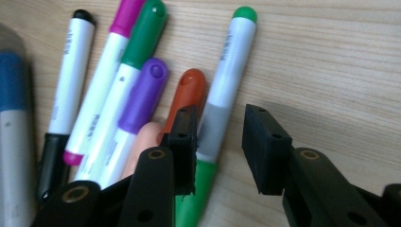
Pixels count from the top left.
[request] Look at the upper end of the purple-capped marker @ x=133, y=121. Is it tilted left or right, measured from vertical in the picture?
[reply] right
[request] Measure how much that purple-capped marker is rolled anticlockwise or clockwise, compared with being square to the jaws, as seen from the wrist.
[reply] clockwise by 26 degrees
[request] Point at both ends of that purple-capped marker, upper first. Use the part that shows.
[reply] x=162, y=60 and x=101, y=188
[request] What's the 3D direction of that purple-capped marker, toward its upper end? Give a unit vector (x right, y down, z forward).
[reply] (0.43, -0.90, 0.01)
